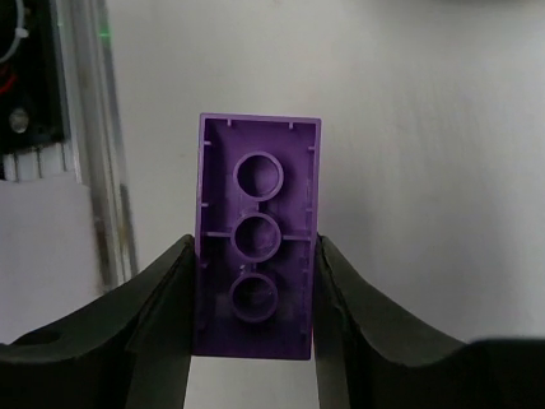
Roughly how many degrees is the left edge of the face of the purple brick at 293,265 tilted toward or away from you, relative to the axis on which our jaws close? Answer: 3° toward me
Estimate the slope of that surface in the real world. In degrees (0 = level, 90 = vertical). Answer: 33°
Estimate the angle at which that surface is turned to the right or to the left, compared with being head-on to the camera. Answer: 5° to the right
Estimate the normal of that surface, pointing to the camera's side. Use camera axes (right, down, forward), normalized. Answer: (0.05, -0.01, -1.00)
